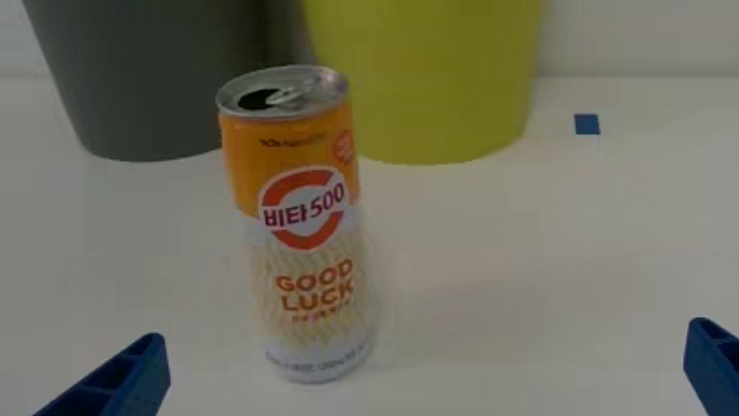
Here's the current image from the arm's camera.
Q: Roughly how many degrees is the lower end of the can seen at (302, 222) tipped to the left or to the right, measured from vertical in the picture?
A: 9 deg right
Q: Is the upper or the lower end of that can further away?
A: lower
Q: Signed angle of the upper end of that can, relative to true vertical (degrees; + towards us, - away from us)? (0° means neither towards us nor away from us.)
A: -1
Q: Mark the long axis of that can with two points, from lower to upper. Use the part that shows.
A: (328, 380) and (277, 68)
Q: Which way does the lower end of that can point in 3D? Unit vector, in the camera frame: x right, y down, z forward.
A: x=0.10, y=0.86, z=0.49
